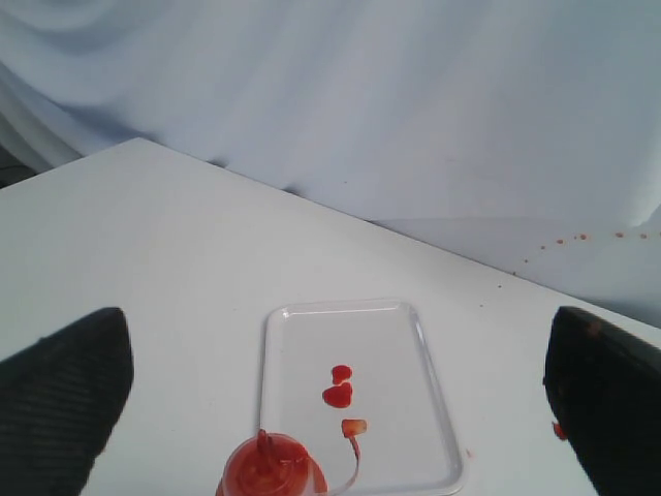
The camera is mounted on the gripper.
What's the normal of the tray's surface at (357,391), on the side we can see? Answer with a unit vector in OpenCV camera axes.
[-0.01, -0.81, -0.58]
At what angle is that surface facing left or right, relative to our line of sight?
right by 2 degrees
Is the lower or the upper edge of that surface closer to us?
lower
